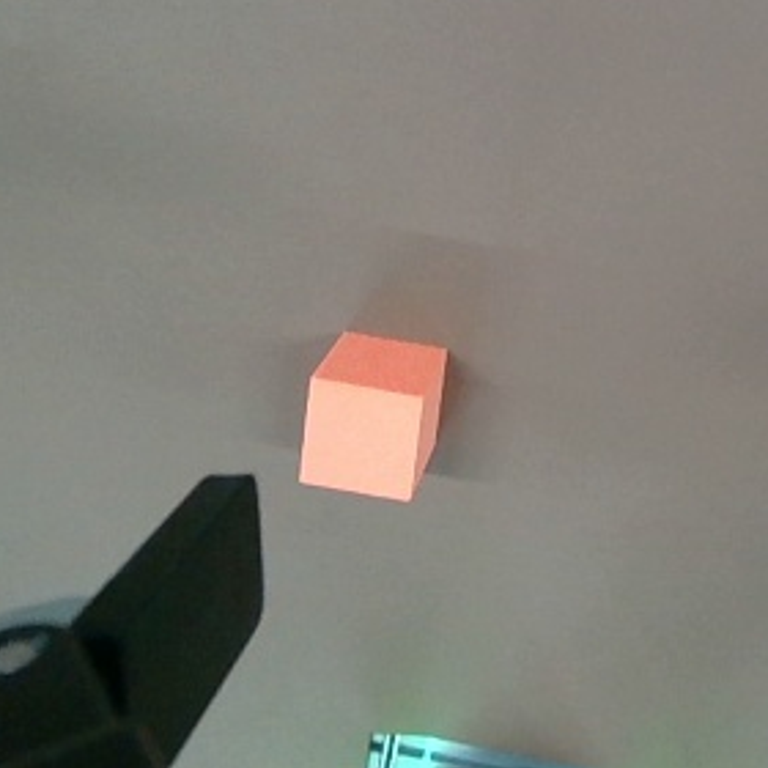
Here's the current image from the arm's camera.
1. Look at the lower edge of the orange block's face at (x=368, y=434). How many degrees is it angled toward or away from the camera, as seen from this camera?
27° away.
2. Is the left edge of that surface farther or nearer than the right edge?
Farther.
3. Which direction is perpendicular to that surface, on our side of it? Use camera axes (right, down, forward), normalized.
(-0.23, 0.40, -0.89)
